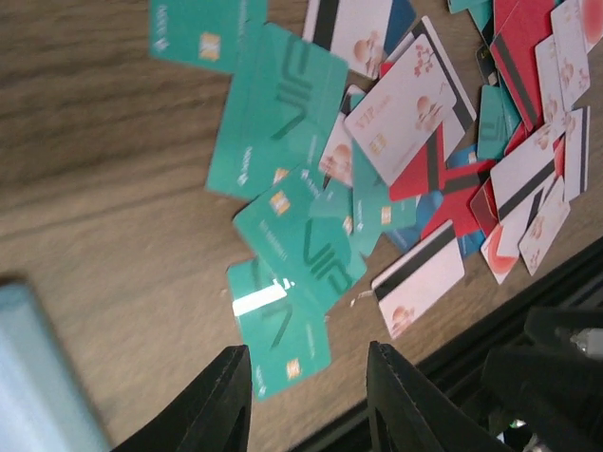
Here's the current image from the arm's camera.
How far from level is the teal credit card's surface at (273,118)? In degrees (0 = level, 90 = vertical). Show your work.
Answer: Normal (right, down, forward): x=0.49, y=0.16, z=-0.86
Up: x=0.49, y=0.16, z=-0.85
Result: 1°
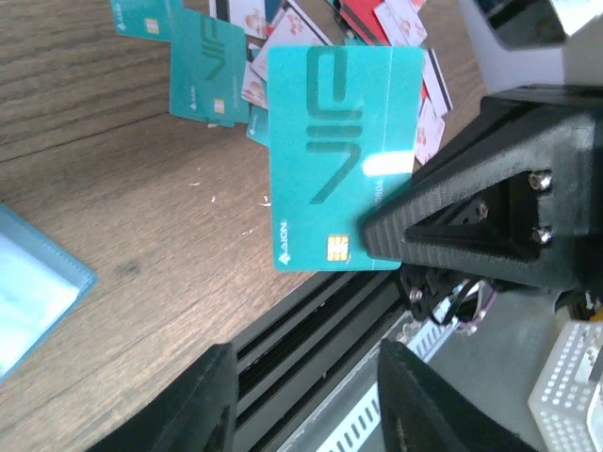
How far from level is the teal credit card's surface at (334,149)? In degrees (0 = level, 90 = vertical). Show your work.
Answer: Normal (right, down, forward): x=0.07, y=0.37, z=-0.93
Up: x=0.58, y=-0.09, z=-0.81
Result: 41°
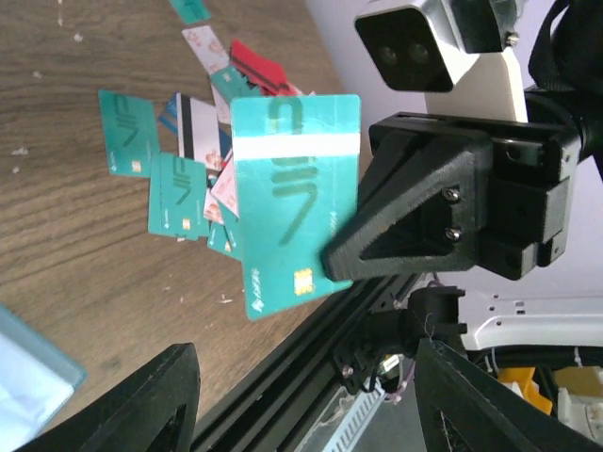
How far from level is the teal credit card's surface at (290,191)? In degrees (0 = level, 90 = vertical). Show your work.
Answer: Normal (right, down, forward): x=0.49, y=0.28, z=-0.83
Up: x=0.72, y=-0.27, z=-0.64
Result: 37°
